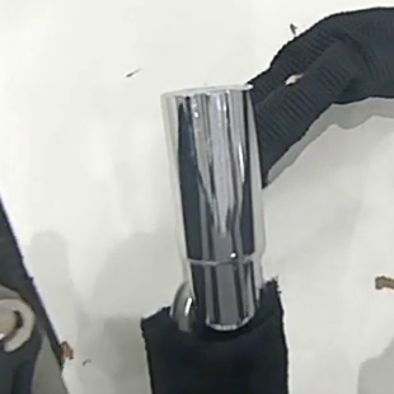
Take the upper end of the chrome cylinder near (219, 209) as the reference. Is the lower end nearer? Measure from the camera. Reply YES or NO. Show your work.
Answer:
Ends: lower (225, 331); upper (212, 87)
Axis, upper to lower (right, down, forward): (0.06, 0.99, 0.11)
Result: NO
